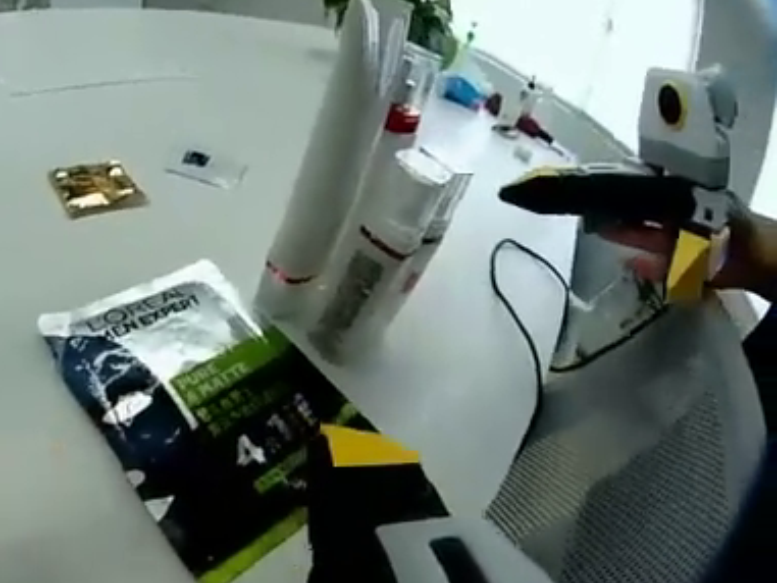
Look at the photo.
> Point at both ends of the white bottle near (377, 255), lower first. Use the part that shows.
(319, 353) and (425, 152)
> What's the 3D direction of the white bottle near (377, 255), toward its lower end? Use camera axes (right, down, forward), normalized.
[-0.46, 0.72, 0.51]
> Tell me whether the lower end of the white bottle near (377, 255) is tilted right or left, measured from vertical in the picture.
Left.
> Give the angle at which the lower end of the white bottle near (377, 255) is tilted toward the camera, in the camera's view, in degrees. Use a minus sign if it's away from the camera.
-30
